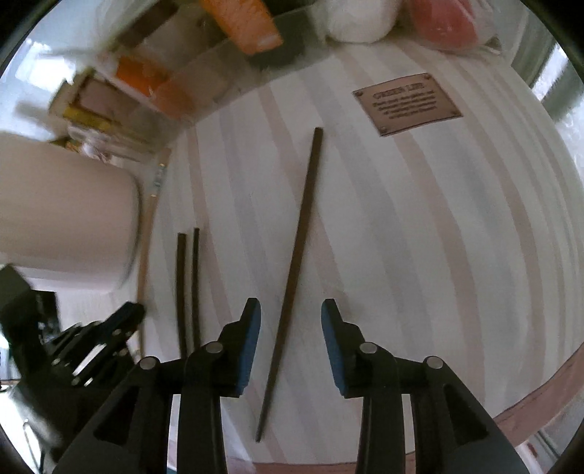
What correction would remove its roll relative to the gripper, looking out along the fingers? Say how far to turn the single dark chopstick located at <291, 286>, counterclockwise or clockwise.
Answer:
turn it 11° counterclockwise
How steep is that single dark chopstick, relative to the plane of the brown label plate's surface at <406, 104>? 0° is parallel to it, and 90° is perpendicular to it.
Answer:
1°
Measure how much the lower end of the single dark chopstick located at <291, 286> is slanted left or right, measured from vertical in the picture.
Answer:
11° left
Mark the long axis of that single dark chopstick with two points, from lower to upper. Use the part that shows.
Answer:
<259, 443> and <321, 127>
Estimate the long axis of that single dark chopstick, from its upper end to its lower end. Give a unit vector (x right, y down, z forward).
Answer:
(-0.19, 0.98, -0.05)
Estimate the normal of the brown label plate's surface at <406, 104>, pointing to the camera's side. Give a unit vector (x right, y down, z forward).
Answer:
(-0.32, -0.09, -0.94)
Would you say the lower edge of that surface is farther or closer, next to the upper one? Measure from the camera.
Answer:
closer
